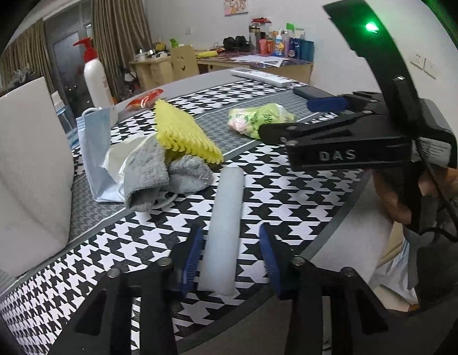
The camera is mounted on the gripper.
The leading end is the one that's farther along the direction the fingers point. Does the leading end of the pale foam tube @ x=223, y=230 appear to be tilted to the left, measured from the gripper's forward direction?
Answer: no
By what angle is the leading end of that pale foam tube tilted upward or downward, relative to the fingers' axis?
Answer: 34 deg up
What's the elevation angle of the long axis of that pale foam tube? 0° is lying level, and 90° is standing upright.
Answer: 1 deg
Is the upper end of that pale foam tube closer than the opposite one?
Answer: no
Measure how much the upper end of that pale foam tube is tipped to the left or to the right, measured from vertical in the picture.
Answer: 9 deg right
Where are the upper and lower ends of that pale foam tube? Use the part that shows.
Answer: x=233, y=166 and x=214, y=293
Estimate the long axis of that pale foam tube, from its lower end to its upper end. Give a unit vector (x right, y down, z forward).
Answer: x=0.12, y=-0.73, z=0.67
